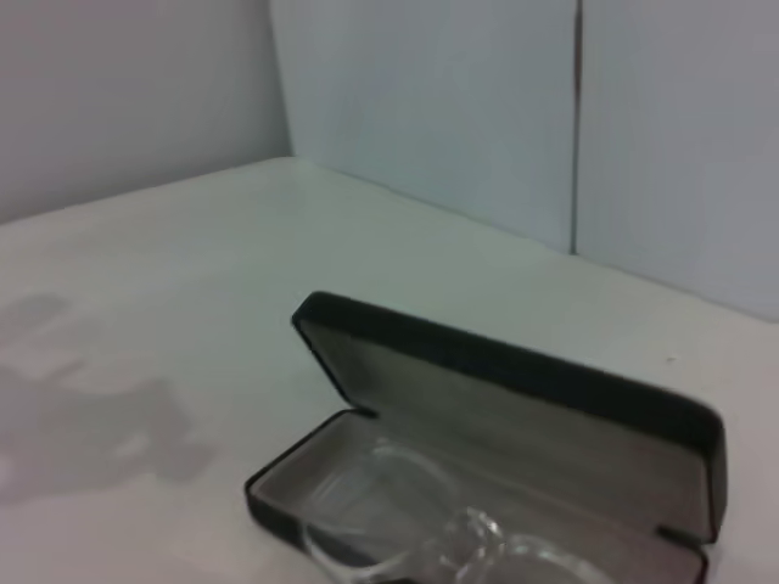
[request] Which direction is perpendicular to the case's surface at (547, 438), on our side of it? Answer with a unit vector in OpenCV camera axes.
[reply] (-0.52, 0.73, -0.45)
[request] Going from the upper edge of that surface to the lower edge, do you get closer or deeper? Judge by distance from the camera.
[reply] Deeper
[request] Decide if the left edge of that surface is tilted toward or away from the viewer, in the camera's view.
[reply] Away
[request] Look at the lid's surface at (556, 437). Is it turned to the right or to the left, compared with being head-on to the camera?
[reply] Left
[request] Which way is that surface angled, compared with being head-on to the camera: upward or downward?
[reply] Down
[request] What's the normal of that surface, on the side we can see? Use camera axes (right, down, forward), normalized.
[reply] (-0.51, 0.74, -0.43)
